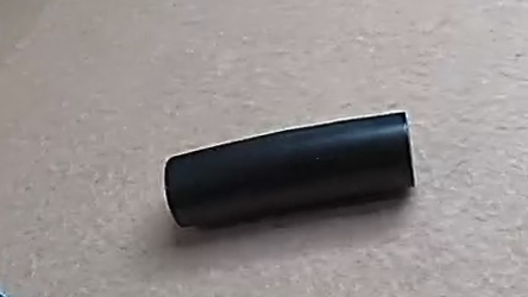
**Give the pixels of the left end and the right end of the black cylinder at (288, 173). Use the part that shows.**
(167, 200) and (411, 153)

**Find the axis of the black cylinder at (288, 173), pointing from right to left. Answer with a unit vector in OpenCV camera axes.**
(-0.97, 0.18, 0.19)

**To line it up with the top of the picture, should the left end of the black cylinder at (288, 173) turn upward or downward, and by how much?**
turn it upward by 11 deg

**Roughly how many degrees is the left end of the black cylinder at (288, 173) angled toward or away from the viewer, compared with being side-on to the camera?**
away from the viewer by 10 deg

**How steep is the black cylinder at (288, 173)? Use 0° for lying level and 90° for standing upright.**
1 deg

